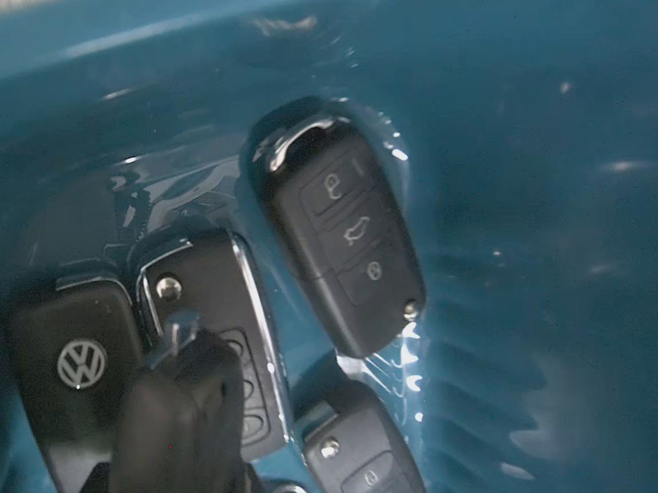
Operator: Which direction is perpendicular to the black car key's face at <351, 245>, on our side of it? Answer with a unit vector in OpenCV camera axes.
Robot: [0.49, 0.23, -0.84]
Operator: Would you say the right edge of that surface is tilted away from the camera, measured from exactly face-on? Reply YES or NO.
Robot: YES
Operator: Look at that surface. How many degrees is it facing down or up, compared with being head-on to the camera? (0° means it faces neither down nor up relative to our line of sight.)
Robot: 16 degrees down.
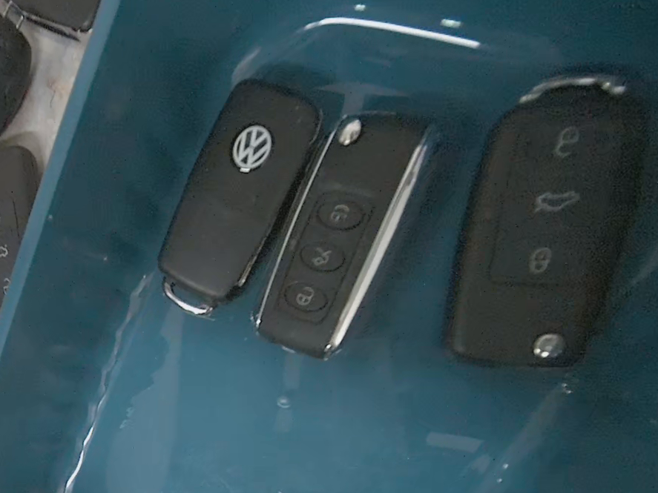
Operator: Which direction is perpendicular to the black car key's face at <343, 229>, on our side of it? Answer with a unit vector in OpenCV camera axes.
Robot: [-0.11, -0.23, -0.97]
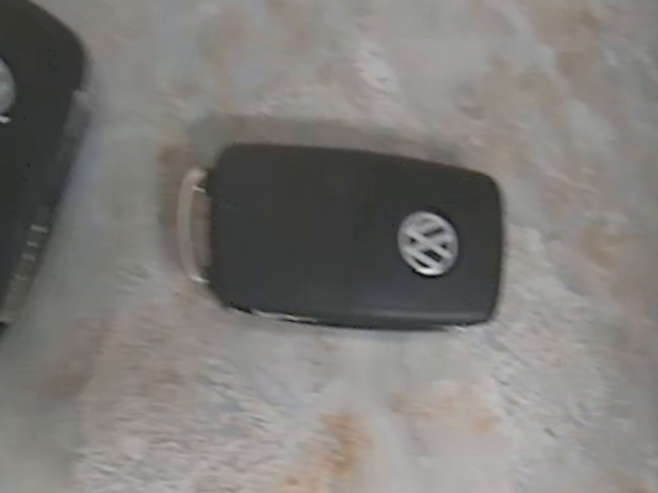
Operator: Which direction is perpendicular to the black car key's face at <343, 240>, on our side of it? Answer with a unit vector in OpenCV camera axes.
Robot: [0.01, -0.20, -0.98]
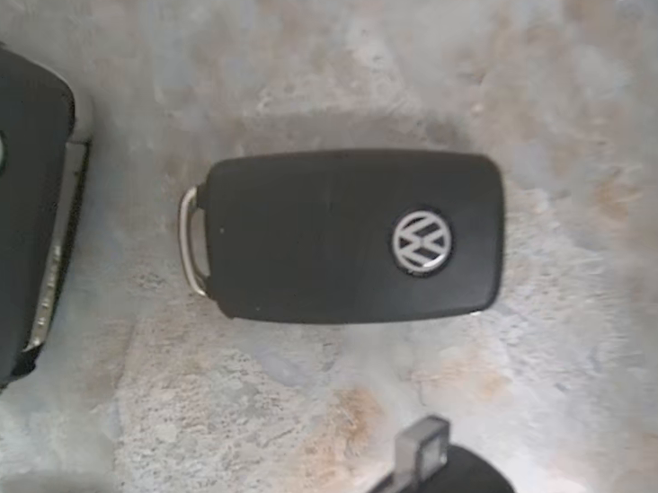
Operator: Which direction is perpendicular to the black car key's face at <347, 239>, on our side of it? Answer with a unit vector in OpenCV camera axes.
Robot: [-0.14, 0.08, -0.99]
